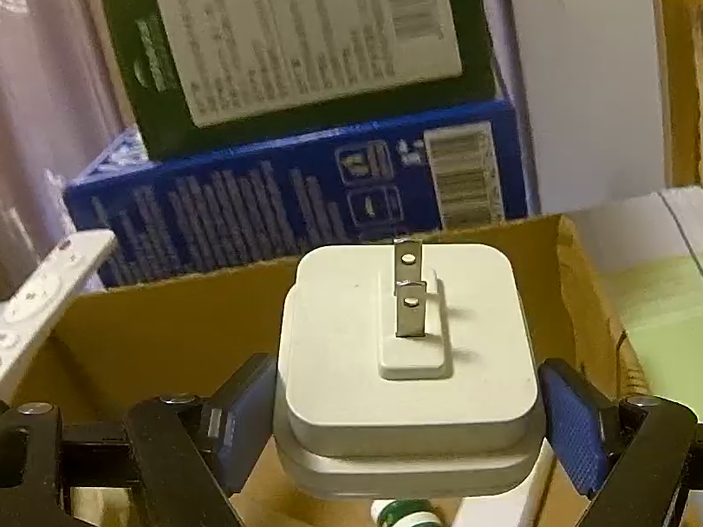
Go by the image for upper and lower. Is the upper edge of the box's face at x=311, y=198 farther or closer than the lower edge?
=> closer
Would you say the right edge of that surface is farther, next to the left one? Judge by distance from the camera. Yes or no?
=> no
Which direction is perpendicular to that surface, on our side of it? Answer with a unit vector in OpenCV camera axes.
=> [-0.12, 0.52, -0.85]
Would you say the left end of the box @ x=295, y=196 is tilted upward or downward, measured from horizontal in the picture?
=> down
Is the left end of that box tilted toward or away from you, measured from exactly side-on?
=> away
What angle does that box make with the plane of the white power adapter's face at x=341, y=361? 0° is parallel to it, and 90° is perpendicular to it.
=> 12°
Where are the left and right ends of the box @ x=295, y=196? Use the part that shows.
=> x=71, y=239 and x=522, y=157
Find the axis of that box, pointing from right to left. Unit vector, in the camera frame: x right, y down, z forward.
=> [-0.96, 0.15, 0.23]
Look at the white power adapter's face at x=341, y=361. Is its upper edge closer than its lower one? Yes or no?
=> no
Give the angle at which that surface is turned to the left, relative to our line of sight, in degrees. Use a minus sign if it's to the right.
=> 5
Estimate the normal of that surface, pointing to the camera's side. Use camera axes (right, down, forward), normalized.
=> [-0.05, -0.72, -0.69]
